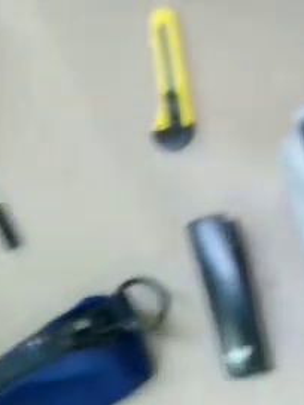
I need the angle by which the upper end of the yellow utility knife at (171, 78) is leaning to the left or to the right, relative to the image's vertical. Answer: Left by 6 deg
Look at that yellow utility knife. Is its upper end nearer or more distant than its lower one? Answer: More distant
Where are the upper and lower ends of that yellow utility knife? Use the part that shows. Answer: (162, 8) and (177, 149)
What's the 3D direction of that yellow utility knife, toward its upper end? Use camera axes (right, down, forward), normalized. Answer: x=0.00, y=-0.94, z=0.35
